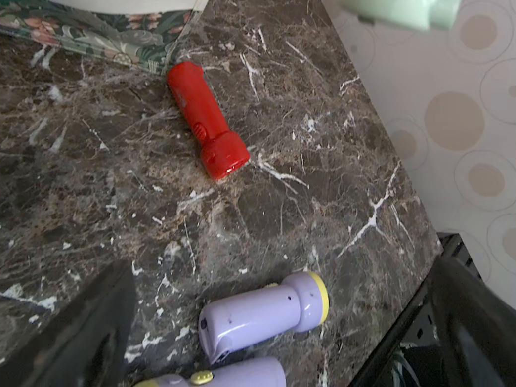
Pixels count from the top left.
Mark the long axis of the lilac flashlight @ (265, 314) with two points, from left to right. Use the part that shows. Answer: (199, 337) and (327, 292)
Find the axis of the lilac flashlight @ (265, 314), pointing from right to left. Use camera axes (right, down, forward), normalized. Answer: [-0.83, 0.05, -0.56]
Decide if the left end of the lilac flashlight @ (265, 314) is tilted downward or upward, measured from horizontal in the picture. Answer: down
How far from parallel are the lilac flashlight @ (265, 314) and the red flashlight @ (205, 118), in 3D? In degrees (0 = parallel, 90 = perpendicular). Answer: 69 deg
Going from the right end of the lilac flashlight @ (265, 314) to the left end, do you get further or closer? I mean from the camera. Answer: closer
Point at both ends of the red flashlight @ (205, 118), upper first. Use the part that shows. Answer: (176, 64) and (233, 171)
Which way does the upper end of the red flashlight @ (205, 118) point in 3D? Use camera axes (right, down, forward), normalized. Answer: [-0.52, -0.85, 0.04]
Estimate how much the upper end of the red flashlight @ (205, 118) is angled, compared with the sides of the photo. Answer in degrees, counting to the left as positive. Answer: 28
